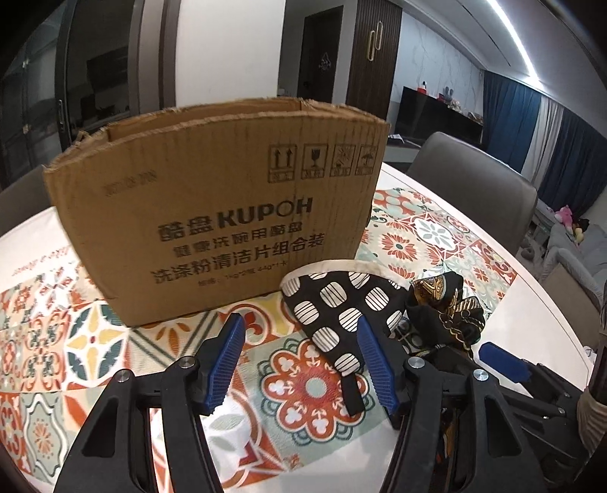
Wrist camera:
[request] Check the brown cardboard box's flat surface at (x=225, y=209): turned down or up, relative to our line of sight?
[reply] down
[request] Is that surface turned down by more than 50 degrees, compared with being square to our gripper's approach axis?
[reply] no
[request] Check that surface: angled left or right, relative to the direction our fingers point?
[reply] right
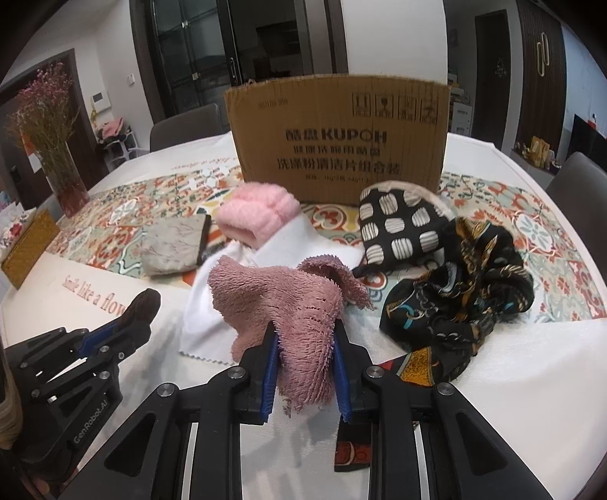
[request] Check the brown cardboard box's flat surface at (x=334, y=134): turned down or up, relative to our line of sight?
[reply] down
